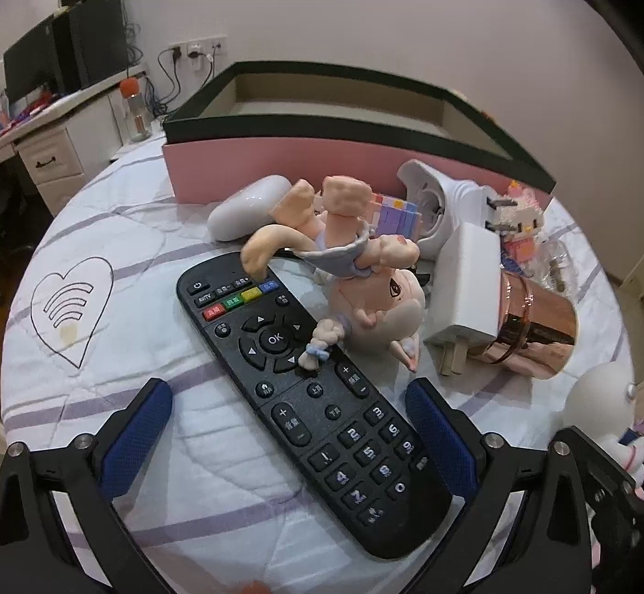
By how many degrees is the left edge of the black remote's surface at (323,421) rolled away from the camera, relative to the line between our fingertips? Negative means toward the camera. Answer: -4
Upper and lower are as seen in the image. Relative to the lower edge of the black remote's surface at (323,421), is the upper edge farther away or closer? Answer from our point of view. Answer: farther away
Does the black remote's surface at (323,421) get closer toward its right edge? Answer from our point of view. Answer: no
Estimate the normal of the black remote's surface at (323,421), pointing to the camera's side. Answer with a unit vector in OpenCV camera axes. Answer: [0.18, -0.57, -0.80]
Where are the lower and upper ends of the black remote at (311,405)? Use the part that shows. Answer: (428,538) and (201,259)
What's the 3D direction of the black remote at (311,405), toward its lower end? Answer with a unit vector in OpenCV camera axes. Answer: [0.64, 0.68, -0.34]
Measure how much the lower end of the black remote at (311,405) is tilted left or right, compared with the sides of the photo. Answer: right by 39 deg
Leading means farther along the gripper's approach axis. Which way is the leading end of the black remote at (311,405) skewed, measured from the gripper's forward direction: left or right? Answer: left
